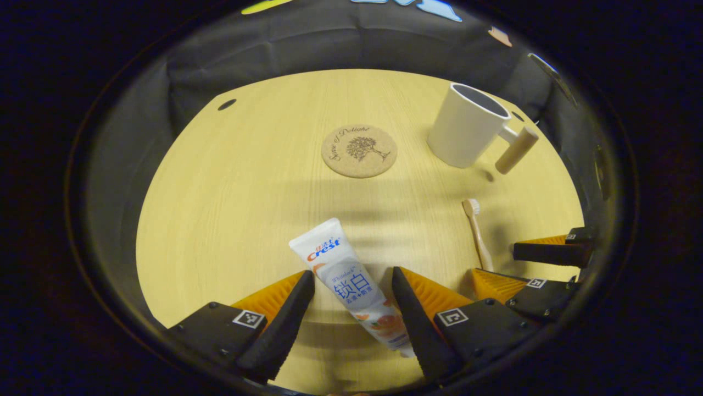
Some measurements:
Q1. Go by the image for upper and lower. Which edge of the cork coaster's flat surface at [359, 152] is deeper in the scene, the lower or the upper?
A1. upper

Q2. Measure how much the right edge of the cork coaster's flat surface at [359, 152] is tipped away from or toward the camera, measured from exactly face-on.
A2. away by 3°

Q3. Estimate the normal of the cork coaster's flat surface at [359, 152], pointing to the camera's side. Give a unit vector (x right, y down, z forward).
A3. [0.00, -0.40, -0.91]

